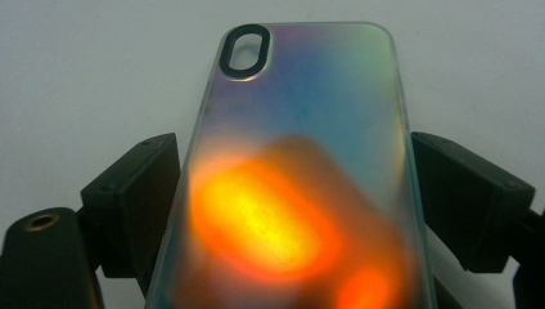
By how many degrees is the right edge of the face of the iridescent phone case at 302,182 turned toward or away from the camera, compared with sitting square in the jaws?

toward the camera by 5 deg

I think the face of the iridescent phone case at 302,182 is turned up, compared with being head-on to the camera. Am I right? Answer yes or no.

yes

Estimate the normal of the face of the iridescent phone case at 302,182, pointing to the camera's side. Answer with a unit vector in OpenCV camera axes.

x=-0.07, y=-0.47, z=-0.88

